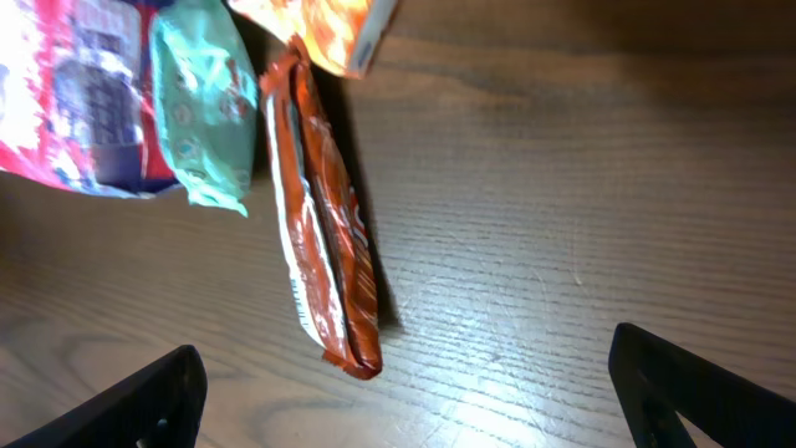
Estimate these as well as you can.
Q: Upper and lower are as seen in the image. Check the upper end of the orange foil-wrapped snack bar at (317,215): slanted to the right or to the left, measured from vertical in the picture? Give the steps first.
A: Ends: upper (278,41); lower (355,382)
Result: left
